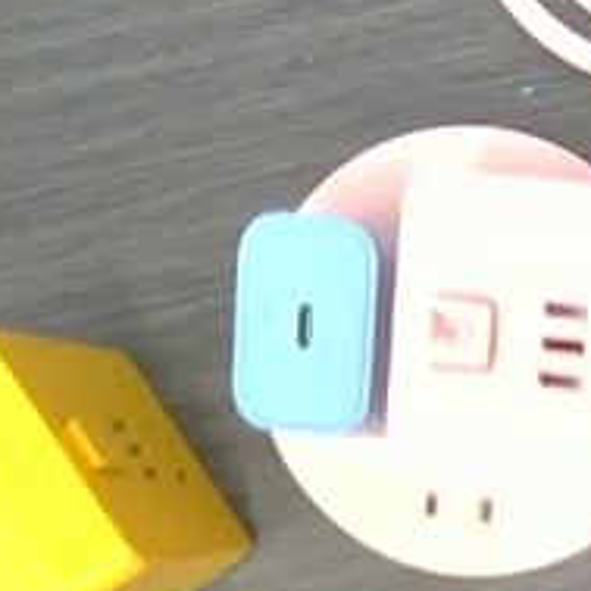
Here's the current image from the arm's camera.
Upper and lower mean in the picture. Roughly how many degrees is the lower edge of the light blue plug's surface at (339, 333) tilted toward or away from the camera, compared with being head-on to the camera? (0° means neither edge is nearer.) 6° toward
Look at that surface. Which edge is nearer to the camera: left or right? right
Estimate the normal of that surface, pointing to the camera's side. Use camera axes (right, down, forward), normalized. x=-0.36, y=-0.12, z=-0.92
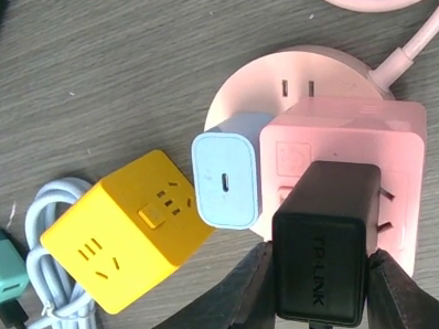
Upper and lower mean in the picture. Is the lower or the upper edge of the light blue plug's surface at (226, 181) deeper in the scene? lower
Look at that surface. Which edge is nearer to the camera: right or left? right
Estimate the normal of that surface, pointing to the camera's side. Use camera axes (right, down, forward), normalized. x=-0.41, y=0.30, z=-0.86
